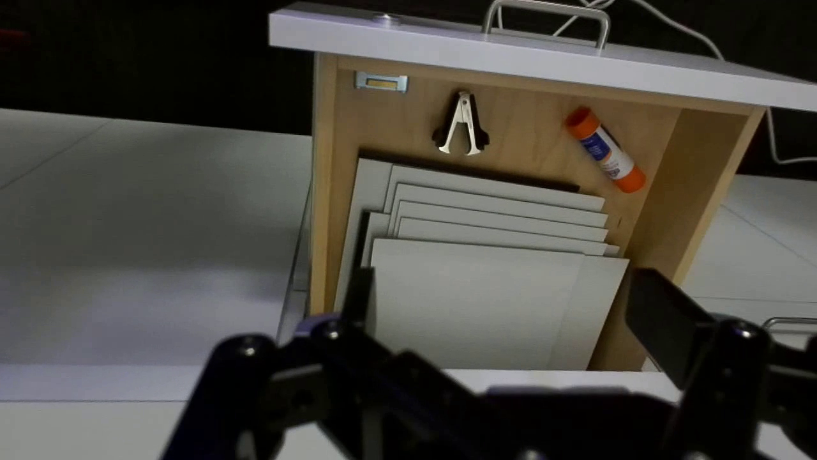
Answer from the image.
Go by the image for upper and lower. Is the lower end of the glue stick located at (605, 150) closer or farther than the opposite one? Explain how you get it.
Ends: lower (638, 189); upper (572, 112)
Axis, upper to lower (right, down, forward): (0.71, 0.60, 0.36)
Result: farther

